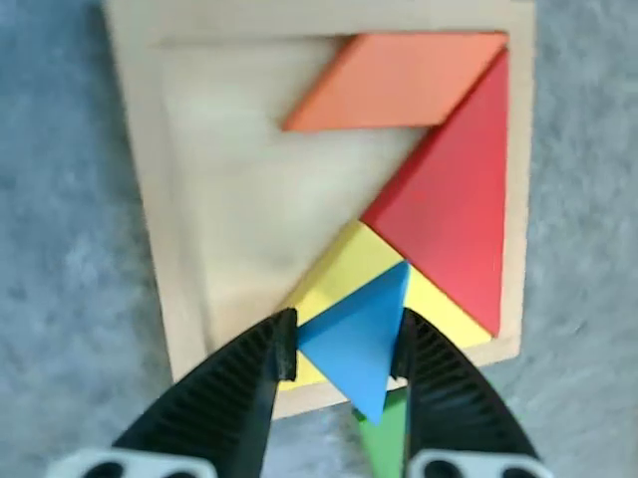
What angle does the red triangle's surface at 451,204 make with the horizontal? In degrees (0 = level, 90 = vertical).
1°.
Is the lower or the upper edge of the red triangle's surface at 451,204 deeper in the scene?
The lower edge.
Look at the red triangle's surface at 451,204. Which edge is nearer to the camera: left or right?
The left edge.
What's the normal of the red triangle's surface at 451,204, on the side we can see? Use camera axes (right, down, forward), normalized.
x=0.33, y=0.22, z=-0.92
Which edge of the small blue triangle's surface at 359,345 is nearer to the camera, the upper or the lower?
The upper edge.
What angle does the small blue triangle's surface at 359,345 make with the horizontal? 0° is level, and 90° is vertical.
20°.
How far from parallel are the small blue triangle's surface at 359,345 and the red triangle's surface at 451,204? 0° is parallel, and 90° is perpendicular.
20°.
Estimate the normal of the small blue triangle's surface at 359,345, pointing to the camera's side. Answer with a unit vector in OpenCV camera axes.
x=0.00, y=0.33, z=-0.94
